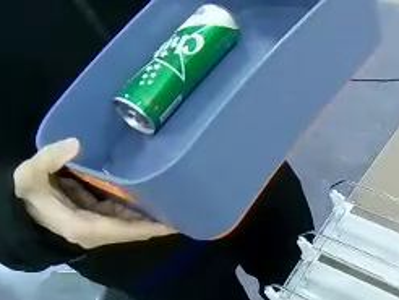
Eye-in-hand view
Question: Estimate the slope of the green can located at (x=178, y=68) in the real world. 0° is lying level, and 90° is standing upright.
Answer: 0°

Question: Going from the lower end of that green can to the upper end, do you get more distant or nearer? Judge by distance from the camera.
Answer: More distant

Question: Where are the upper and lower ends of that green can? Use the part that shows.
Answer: (x=231, y=15) and (x=127, y=123)

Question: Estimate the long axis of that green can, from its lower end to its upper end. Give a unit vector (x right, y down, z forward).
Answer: [0.61, -0.74, 0.29]

